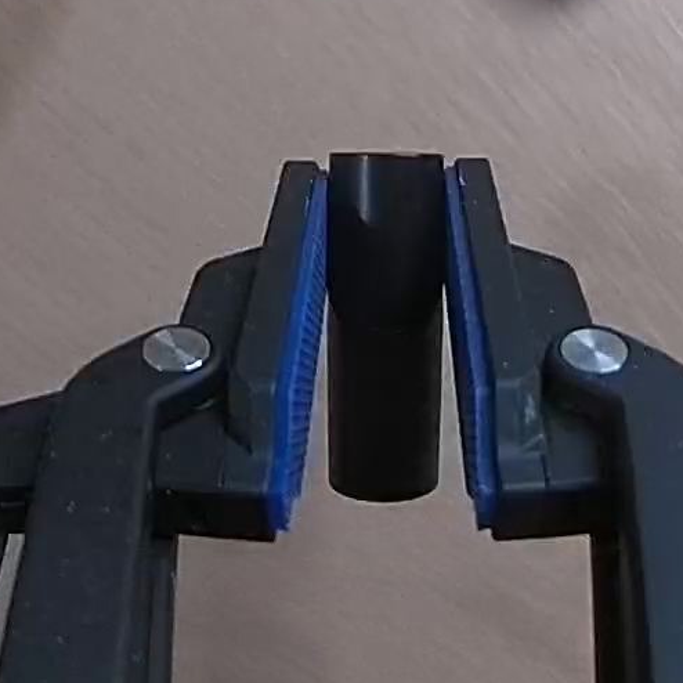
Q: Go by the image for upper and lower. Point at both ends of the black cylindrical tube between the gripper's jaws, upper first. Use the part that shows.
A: <387, 154> and <379, 500>
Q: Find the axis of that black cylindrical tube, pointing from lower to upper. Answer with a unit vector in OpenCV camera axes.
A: x=0.02, y=-0.96, z=-0.29
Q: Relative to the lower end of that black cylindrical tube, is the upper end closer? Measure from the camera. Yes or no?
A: Yes
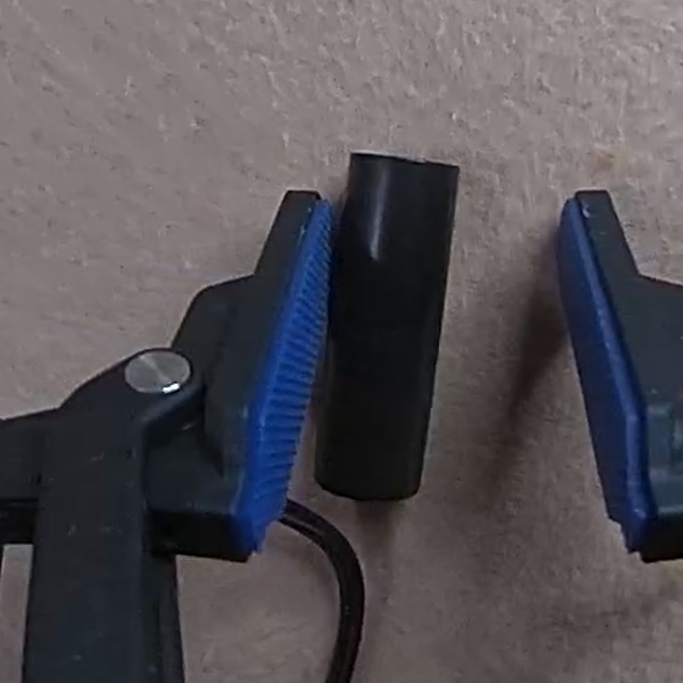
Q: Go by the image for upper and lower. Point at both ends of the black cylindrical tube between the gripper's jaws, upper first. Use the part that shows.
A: <405, 158> and <359, 500>
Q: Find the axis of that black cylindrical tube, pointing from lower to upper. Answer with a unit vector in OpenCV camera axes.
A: x=0.13, y=-0.98, z=-0.14
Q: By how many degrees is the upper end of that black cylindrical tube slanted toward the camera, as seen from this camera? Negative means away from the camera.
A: 7
